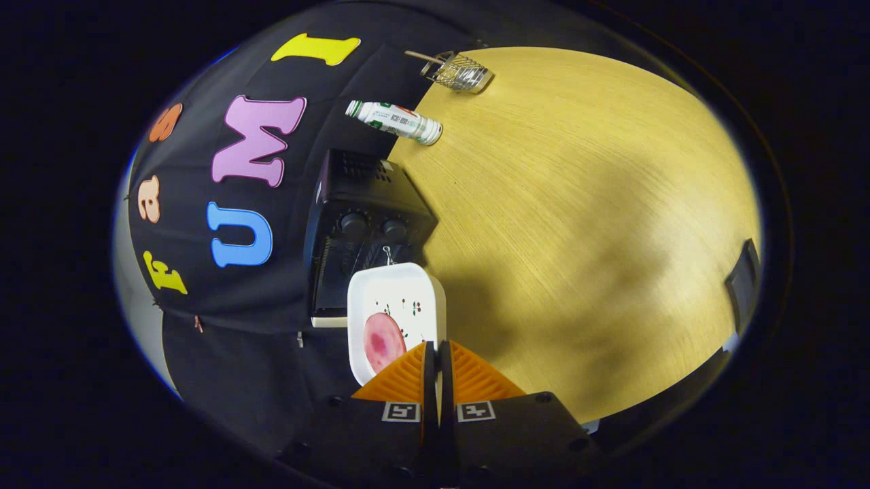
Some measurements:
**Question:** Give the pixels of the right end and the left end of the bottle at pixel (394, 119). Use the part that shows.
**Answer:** (440, 136) and (347, 107)

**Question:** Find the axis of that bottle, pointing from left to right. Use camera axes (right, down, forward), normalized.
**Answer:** (0.82, 0.11, 0.56)

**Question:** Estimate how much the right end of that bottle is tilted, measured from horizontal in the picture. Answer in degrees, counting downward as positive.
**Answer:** 17

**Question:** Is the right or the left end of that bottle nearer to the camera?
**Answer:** the left end

